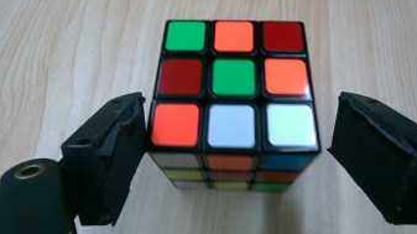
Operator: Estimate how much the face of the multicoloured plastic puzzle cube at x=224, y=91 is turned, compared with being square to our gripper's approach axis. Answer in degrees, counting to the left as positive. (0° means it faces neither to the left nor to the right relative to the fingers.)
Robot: 3
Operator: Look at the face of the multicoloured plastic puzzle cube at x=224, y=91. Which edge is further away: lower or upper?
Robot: upper
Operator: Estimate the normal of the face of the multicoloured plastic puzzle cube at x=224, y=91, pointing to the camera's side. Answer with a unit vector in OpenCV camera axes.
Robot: [-0.08, -0.40, -0.91]
